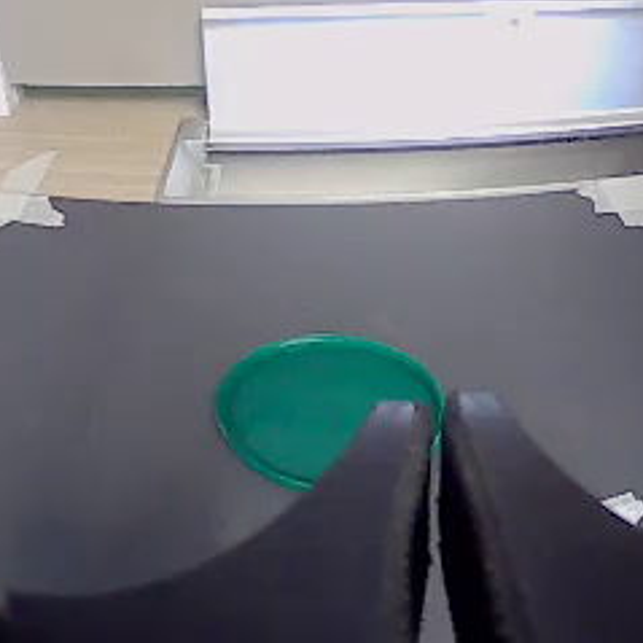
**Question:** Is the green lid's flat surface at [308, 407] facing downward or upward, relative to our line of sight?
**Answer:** up

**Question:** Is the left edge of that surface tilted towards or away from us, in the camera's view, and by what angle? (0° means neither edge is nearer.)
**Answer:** away by 5°

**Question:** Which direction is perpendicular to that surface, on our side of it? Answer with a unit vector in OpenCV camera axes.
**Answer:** [-0.05, -0.74, -0.67]

